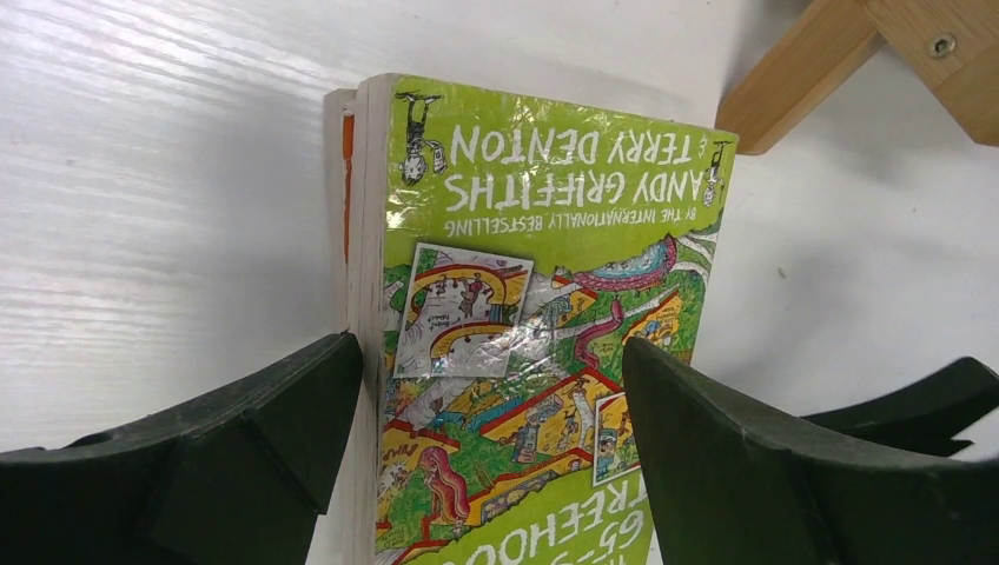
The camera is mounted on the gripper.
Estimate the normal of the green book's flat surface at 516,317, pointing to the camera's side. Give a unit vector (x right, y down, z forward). (0.50, 0.24, -0.83)
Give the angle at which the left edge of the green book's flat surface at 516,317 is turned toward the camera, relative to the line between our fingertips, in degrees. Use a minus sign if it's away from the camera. 32
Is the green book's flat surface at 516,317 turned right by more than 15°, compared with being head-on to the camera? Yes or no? yes
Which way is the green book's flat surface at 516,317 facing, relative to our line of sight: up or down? down
